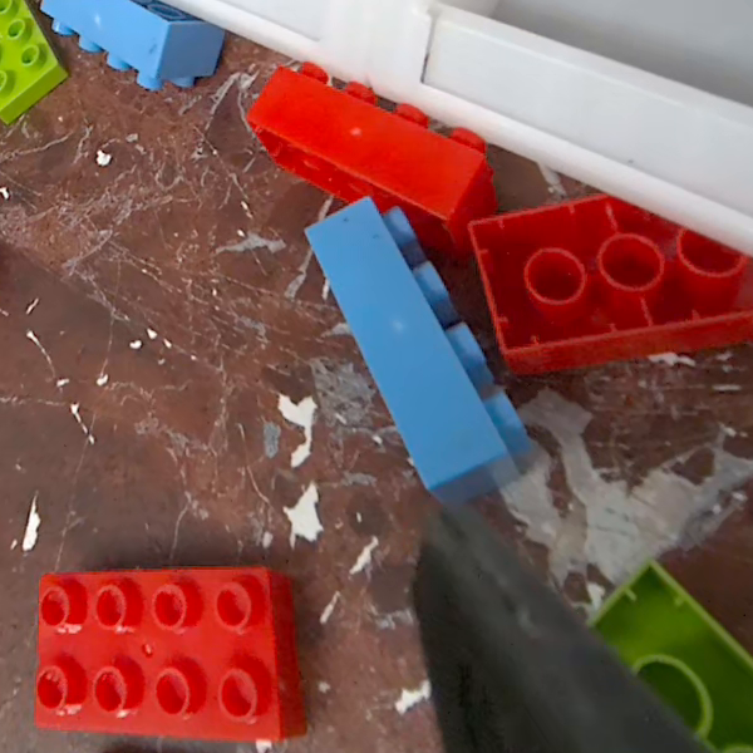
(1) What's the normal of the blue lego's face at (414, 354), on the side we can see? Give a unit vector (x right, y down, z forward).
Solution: x=-0.23, y=-0.22, z=-0.95
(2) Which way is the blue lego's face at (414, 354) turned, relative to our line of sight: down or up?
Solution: Up.
